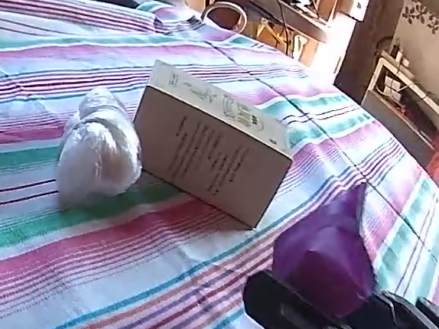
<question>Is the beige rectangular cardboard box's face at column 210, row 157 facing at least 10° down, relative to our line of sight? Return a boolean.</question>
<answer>True</answer>
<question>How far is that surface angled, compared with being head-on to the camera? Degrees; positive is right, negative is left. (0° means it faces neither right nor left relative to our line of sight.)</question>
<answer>-1</answer>
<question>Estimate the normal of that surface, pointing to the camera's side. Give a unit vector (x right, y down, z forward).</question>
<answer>x=0.00, y=0.43, z=-0.90</answer>
